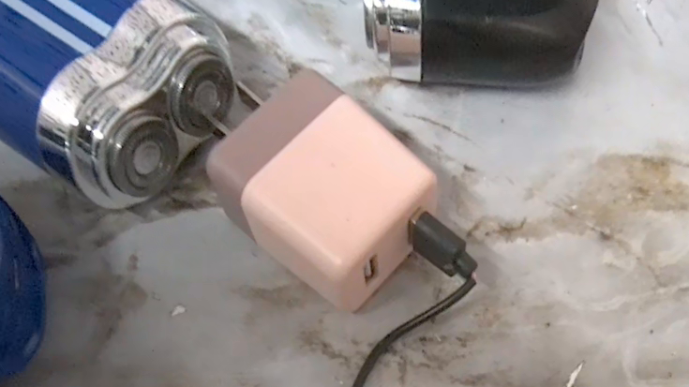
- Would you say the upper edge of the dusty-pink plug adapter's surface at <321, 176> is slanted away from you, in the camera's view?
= Yes.
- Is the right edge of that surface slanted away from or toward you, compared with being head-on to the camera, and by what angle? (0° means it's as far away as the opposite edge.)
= Toward by 6 degrees.
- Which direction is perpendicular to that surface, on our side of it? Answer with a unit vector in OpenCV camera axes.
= (-0.05, -0.54, -0.84)
